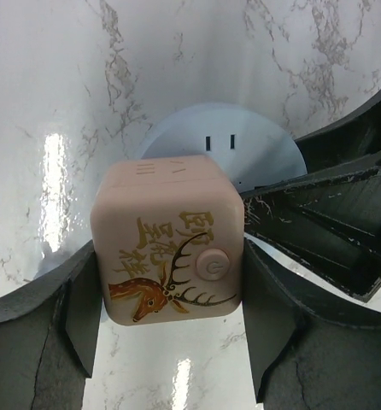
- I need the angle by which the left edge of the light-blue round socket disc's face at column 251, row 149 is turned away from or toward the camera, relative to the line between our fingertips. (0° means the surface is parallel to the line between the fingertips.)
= toward the camera by 7 deg
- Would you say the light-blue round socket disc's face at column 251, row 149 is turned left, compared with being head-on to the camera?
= no
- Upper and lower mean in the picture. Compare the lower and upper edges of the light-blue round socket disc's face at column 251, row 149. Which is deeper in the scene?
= the lower edge
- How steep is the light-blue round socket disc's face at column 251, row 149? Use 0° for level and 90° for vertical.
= 7 deg
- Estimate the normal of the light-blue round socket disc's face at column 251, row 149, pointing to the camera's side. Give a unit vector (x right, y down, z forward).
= [0.16, 0.34, -0.93]
